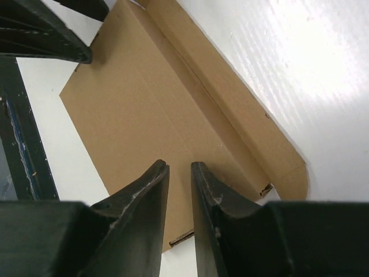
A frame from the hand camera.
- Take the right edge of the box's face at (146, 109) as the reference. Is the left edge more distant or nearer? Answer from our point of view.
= More distant
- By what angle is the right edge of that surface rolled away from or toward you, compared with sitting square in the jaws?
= 33 deg toward me
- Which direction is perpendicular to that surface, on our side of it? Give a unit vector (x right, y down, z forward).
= [-0.54, 0.08, -0.84]
